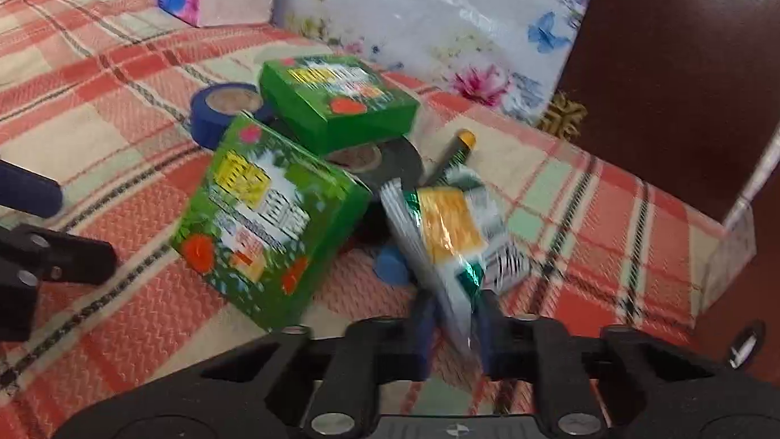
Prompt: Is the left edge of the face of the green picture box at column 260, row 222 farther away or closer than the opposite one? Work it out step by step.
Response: Normal (right, down, forward): x=-0.24, y=-0.13, z=-0.96
Result: Farther away.

